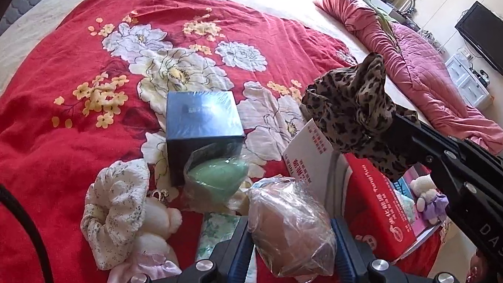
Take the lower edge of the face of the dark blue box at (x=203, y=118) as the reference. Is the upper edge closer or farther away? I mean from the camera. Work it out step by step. Normal (right, down, forward): x=0.22, y=-0.67, z=-0.71
Result: Farther away
